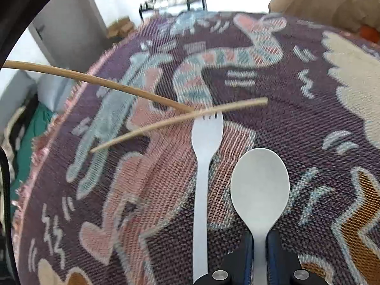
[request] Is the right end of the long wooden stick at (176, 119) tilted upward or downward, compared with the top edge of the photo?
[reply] Upward.
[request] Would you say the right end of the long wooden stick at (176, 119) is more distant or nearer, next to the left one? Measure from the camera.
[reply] Nearer.
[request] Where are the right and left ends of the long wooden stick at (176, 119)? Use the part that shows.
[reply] (267, 100) and (90, 152)
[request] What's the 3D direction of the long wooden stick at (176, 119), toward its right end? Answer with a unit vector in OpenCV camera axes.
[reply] (0.95, -0.23, -0.21)
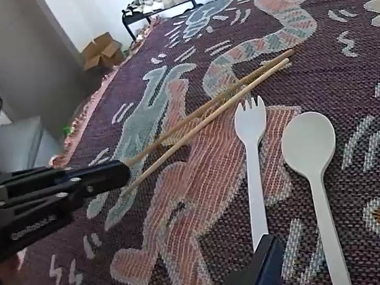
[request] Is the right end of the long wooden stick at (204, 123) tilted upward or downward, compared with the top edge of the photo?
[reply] Upward.
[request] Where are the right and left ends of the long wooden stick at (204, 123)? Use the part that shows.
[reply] (288, 59) and (126, 193)
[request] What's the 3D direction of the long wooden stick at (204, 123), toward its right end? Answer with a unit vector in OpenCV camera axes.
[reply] (0.77, -0.63, 0.03)
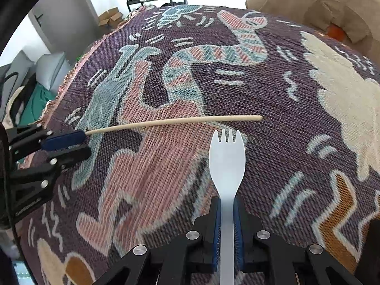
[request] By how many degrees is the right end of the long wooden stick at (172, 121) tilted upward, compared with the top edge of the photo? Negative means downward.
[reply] 5
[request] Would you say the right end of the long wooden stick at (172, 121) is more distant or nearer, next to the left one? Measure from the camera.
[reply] Nearer.
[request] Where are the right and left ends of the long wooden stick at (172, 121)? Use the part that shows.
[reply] (262, 117) and (85, 133)
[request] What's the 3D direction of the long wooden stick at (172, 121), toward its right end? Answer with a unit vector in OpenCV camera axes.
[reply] (0.96, -0.04, -0.26)
